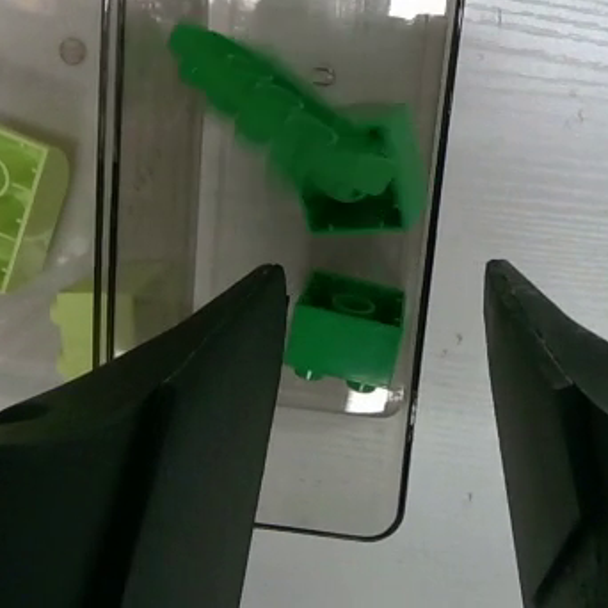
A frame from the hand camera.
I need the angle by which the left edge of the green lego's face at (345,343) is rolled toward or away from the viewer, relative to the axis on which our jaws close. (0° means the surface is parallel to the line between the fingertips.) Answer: 0°.
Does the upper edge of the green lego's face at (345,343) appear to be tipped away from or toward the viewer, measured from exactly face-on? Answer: Toward.
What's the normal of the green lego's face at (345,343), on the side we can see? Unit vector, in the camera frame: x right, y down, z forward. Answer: (-0.15, 0.33, -0.93)
